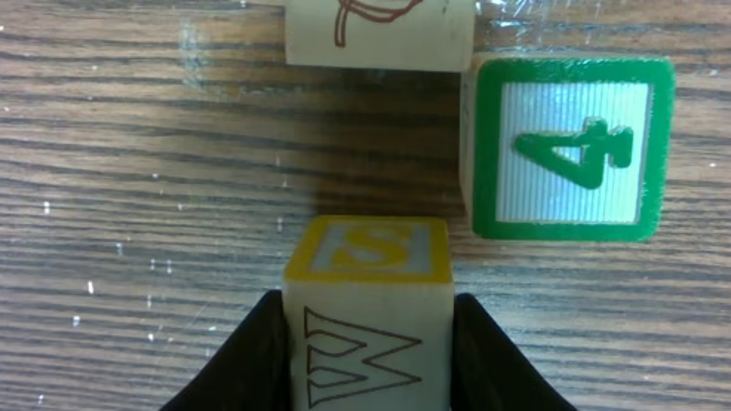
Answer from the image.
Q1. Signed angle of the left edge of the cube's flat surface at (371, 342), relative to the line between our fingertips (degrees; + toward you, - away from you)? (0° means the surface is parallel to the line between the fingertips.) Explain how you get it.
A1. Normal (right, down, forward): x=-0.07, y=0.24, z=-0.97
Line between the fingertips: x=1.00, y=0.01, z=-0.04
Result: -2

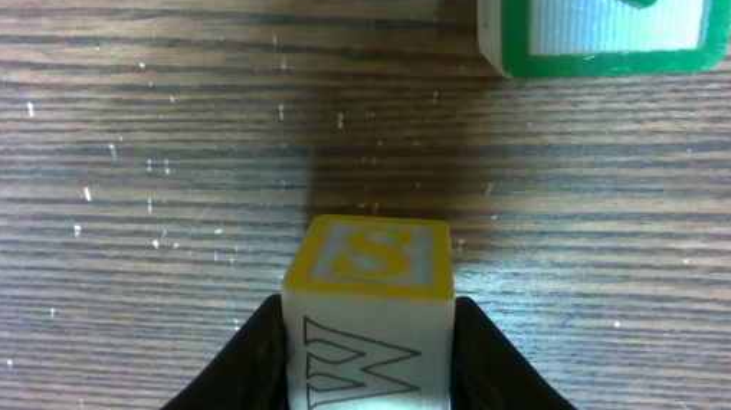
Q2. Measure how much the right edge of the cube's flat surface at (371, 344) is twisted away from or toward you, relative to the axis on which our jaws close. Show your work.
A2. Normal (right, down, forward): x=-0.11, y=0.35, z=-0.93
Line between the fingertips: x=1.00, y=0.01, z=-0.04
Result: Toward by 4 degrees.

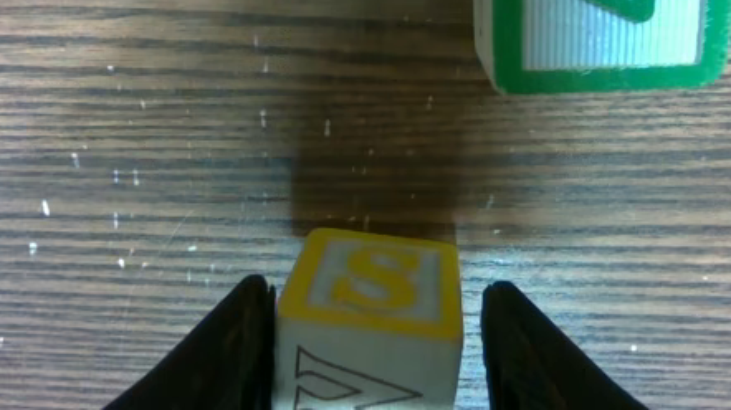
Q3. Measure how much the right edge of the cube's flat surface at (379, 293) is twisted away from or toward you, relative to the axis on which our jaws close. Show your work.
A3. Normal (right, down, forward): x=0.06, y=-0.86, z=-0.51
Line between the fingertips: x=1.00, y=0.01, z=-0.05
Result: Away by 5 degrees.

